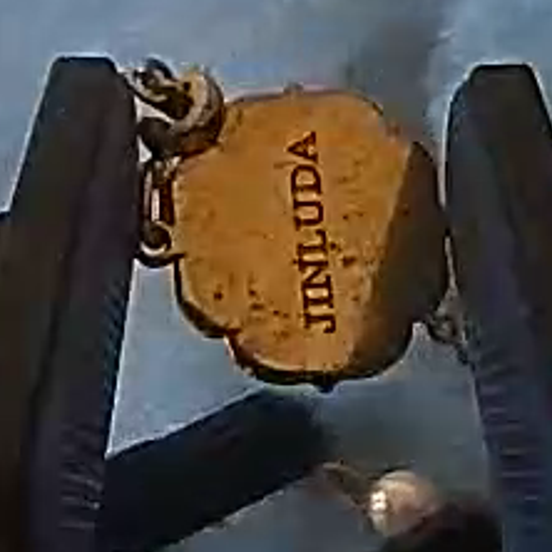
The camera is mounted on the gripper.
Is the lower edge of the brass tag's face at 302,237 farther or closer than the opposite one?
closer
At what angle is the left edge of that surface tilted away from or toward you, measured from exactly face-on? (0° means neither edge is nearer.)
4 degrees away
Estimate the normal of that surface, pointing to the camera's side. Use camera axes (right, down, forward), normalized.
[-0.08, -0.32, -0.94]
